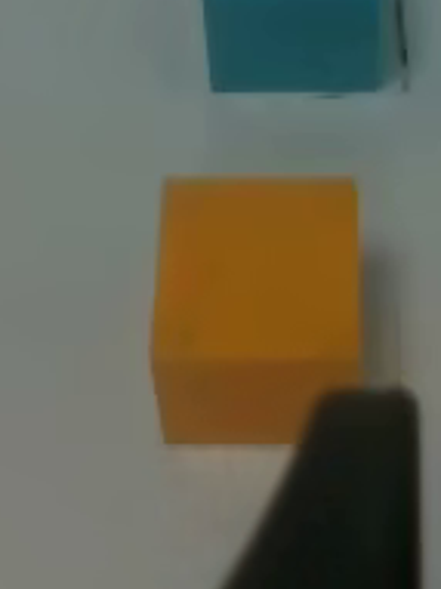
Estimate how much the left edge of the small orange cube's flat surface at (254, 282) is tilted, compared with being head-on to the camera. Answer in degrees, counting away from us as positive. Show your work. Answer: Normal (right, down, forward): (-0.11, -0.46, -0.88)
Result: 6
